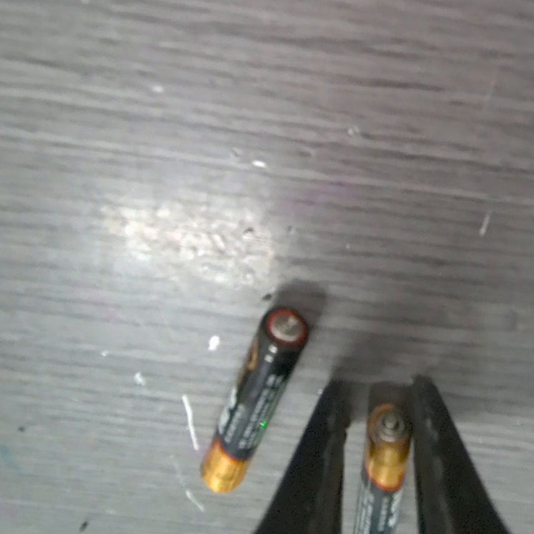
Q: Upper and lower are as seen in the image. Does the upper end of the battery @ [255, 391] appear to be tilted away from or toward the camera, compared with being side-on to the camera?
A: toward the camera
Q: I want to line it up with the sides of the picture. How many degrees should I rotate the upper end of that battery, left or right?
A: turn it 23° left
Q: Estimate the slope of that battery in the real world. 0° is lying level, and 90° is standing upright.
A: 9°
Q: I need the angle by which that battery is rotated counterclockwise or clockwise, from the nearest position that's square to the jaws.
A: 25° clockwise
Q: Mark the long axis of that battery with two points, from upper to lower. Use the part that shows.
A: [291, 308] and [213, 490]
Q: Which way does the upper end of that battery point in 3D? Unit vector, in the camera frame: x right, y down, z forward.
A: (0.33, -0.81, -0.49)
